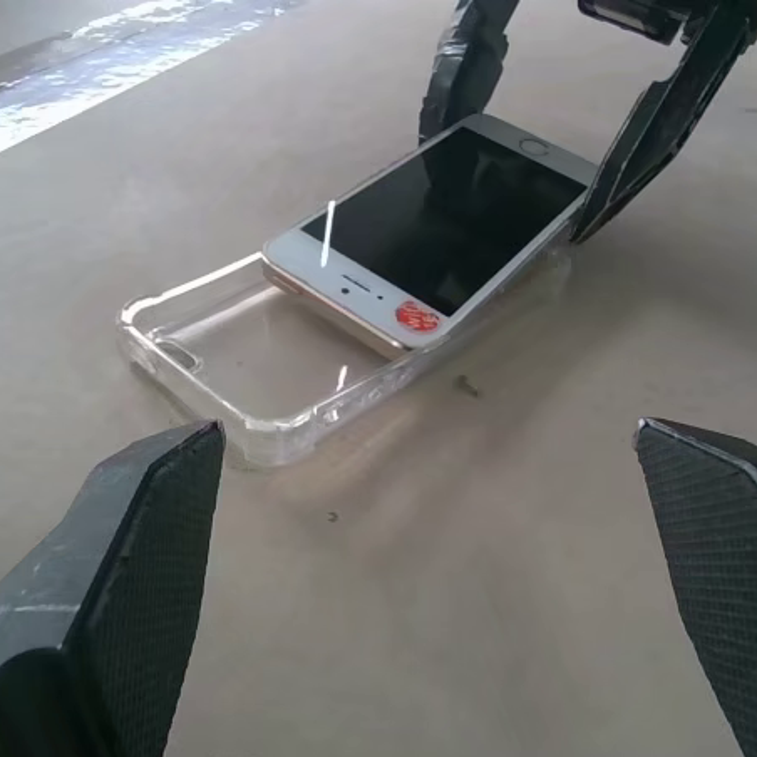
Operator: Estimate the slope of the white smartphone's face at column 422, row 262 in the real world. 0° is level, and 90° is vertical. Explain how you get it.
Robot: Normal (right, down, forward): [0.11, -0.65, -0.75]
Up: [0.12, -0.70, -0.70]
Result: 4 degrees
